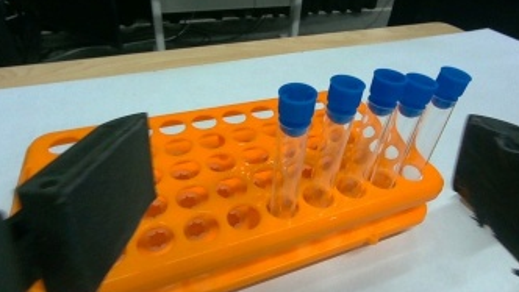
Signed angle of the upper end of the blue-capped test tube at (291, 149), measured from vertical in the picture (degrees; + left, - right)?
-8
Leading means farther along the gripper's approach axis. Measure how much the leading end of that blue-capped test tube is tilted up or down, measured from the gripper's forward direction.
66 deg down
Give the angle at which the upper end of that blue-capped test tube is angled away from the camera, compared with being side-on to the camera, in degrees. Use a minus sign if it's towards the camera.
-49
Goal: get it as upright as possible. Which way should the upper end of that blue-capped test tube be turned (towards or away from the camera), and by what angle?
turn it 6 deg away from the camera
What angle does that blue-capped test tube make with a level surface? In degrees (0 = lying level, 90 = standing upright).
84 deg
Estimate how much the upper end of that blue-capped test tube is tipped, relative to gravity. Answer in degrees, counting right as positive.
0
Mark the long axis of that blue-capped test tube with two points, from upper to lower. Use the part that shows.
(300, 83) and (281, 218)
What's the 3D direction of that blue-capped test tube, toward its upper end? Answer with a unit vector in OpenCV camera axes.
[0.03, -0.69, -0.72]
